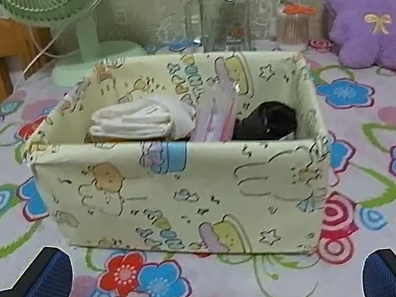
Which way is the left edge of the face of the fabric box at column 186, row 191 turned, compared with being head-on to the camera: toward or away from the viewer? Away
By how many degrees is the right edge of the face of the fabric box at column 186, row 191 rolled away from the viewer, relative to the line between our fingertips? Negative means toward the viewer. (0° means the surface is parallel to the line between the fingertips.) -3
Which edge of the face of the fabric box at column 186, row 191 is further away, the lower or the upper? Lower
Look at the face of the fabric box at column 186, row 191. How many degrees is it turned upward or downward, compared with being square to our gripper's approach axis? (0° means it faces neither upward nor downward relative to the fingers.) Down by 20°
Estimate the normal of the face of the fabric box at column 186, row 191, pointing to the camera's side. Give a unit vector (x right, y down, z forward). x=-0.09, y=0.57, z=-0.81
